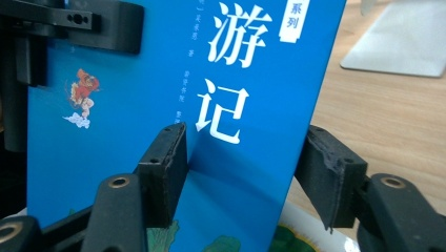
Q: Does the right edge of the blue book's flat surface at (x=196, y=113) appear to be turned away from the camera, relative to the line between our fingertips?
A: No
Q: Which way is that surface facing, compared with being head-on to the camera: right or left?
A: Left
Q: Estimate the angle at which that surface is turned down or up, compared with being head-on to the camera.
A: 3 degrees down
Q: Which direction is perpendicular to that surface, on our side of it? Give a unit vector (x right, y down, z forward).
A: (-0.38, 0.10, -0.92)
